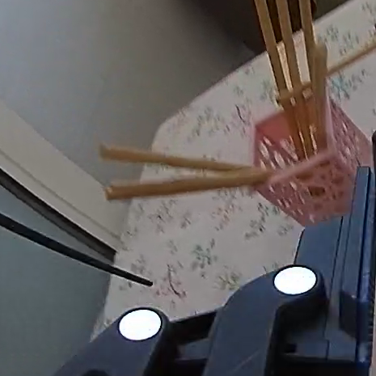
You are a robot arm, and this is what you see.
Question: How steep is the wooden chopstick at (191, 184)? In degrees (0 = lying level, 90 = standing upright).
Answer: 51°

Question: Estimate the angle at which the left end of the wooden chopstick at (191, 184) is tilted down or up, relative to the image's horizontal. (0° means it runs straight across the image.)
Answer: 6° down

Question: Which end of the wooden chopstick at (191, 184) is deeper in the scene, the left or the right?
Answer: the right end

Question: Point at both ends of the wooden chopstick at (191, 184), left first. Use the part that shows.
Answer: (105, 193) and (277, 174)

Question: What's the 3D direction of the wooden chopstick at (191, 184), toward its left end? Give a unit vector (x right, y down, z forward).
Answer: [-0.91, 0.12, -0.39]

